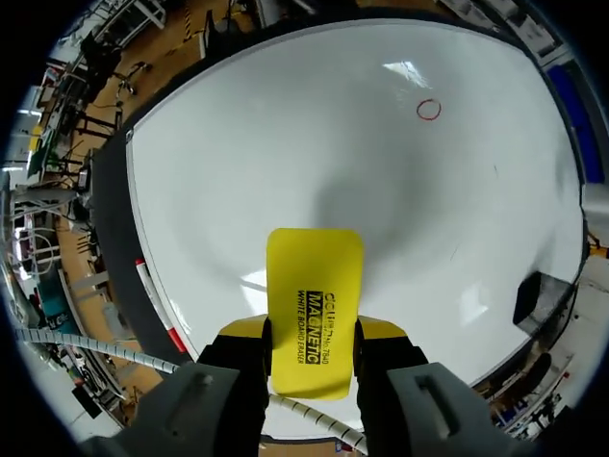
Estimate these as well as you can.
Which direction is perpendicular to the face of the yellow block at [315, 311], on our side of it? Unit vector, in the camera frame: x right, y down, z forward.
(-0.10, -0.07, -0.99)
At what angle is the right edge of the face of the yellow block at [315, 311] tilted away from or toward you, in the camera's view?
3 degrees toward.
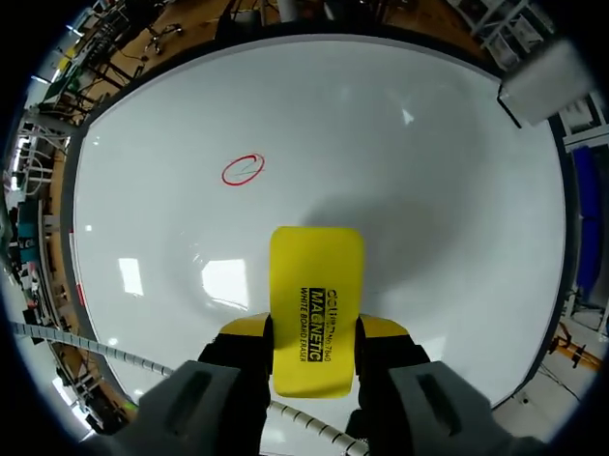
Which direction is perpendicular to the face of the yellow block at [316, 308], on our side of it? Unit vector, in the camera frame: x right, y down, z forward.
(-0.04, -0.15, -0.99)
